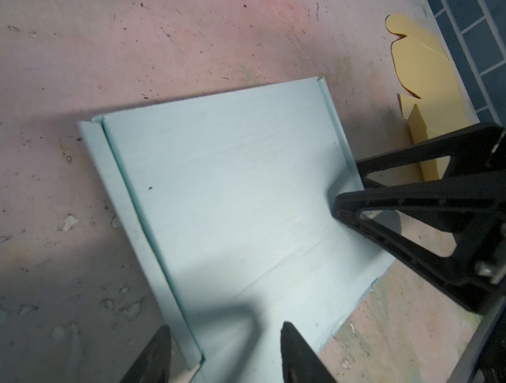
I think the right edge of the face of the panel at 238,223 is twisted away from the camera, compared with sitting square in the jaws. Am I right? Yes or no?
yes
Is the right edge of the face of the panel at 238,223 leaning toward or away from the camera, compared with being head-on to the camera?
away
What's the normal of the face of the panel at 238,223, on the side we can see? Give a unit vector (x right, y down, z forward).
x=0.54, y=-0.24, z=-0.81
